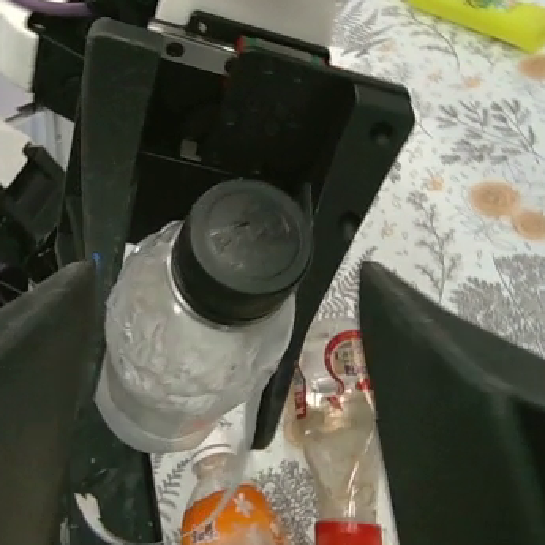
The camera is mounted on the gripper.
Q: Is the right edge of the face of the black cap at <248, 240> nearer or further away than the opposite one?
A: further away
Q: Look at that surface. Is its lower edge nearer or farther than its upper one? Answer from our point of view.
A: nearer
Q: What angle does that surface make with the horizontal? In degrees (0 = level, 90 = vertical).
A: 28°
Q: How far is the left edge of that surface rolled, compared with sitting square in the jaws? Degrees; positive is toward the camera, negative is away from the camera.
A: 8
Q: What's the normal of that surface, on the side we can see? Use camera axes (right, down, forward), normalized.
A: x=0.20, y=-0.36, z=-0.91
